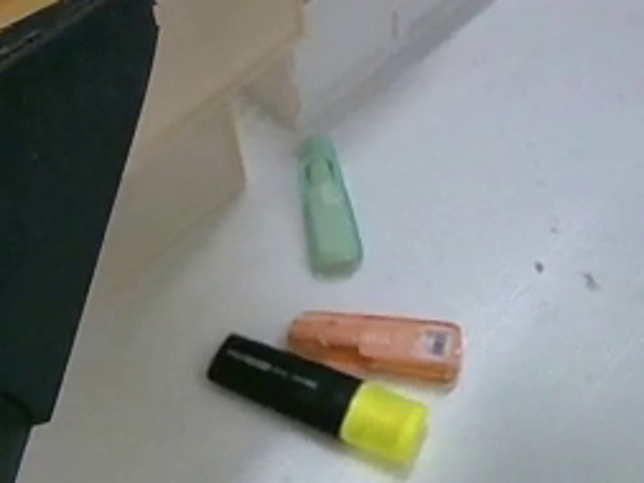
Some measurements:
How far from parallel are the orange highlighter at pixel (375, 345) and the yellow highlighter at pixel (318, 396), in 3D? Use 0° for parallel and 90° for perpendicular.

12 deg.

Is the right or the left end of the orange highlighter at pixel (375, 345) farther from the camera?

The left end.

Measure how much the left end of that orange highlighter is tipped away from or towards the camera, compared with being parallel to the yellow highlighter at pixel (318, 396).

Towards the camera by 3 deg.

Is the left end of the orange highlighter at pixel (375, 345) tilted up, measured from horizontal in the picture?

Yes.

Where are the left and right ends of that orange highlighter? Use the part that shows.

(288, 332) and (461, 358)

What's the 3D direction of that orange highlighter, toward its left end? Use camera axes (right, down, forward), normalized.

(-0.95, -0.14, 0.28)

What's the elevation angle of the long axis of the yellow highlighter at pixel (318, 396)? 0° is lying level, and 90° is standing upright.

1 deg.

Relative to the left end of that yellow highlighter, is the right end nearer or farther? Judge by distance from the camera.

Nearer.

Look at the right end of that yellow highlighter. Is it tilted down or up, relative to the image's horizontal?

Down.

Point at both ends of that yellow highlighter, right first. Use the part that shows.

(421, 441) and (216, 352)

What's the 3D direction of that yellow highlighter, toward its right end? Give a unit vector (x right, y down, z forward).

(0.87, 0.34, -0.35)

